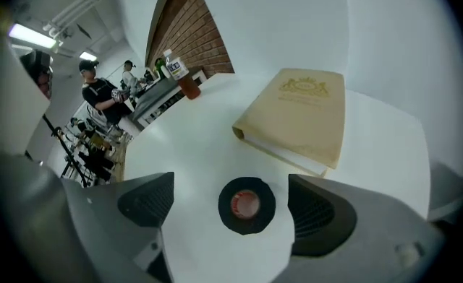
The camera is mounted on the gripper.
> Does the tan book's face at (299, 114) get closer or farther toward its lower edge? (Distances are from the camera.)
closer
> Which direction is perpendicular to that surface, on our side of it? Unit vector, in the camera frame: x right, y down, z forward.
[-0.37, -0.50, -0.78]
